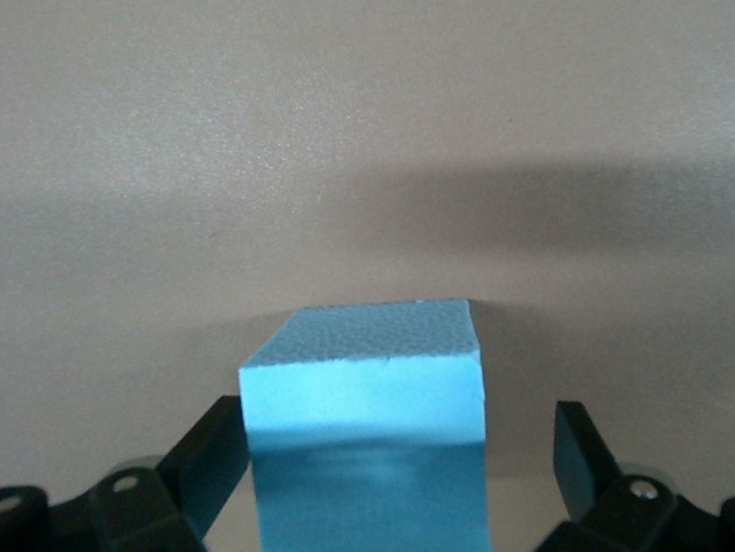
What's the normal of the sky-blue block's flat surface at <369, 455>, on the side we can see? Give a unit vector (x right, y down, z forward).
x=-0.08, y=0.14, z=-0.99
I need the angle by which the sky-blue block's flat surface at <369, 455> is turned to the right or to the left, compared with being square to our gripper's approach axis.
Right by 3 deg
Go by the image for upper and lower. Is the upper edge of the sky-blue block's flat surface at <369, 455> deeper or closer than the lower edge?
Closer
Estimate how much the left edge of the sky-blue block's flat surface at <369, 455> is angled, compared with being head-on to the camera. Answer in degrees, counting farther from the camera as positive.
4
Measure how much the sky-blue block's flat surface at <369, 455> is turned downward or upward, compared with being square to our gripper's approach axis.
Up by 2 deg
